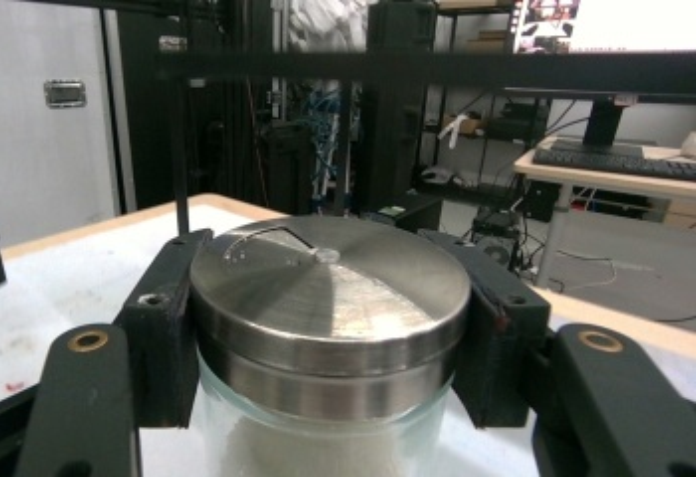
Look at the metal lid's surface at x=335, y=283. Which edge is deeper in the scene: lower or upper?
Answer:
upper
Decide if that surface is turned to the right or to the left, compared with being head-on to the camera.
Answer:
right
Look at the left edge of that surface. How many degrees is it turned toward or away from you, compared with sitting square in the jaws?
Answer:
toward by 1 degree
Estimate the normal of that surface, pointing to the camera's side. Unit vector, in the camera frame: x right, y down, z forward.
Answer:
(0.09, -0.90, -0.43)
